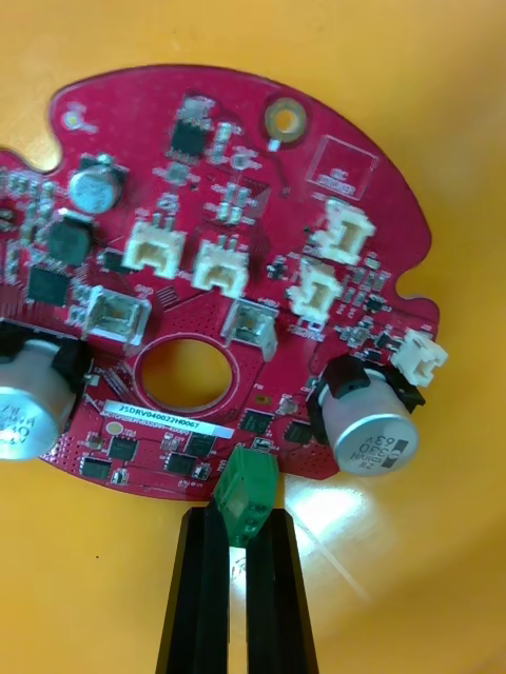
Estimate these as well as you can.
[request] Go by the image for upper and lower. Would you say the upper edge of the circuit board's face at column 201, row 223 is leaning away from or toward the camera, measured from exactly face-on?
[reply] Toward.
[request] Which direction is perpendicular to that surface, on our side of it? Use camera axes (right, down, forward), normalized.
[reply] [0.06, 0.42, -0.91]
